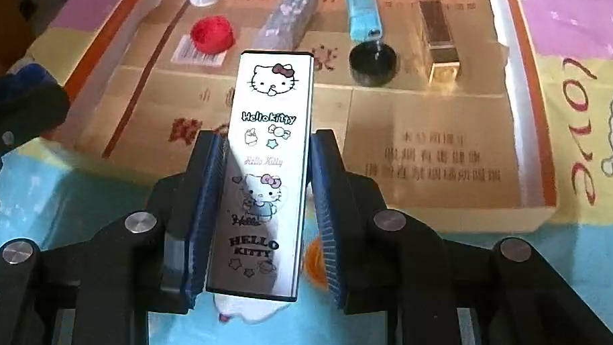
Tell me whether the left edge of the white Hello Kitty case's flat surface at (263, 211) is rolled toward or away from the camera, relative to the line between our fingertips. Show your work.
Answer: Normal (right, down, forward): [-0.06, -0.22, -0.97]
Line between the fingertips: [1.00, -0.01, 0.09]
Result: away from the camera
